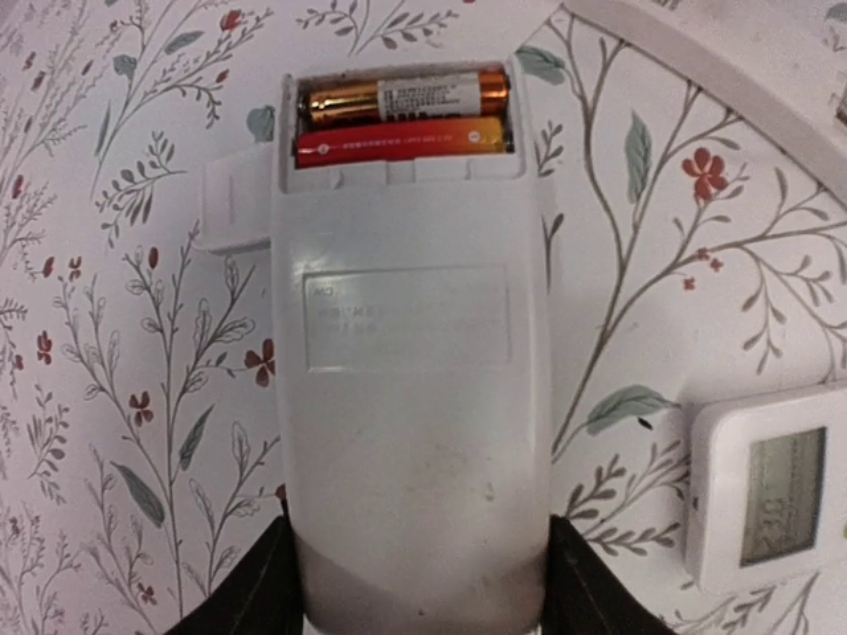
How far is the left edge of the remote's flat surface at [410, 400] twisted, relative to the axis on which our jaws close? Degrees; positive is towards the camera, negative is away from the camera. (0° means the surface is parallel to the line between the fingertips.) -4
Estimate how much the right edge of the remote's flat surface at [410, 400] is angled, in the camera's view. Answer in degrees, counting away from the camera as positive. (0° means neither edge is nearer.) -6
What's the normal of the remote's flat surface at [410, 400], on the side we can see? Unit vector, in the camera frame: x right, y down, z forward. [-0.07, -0.02, -1.00]
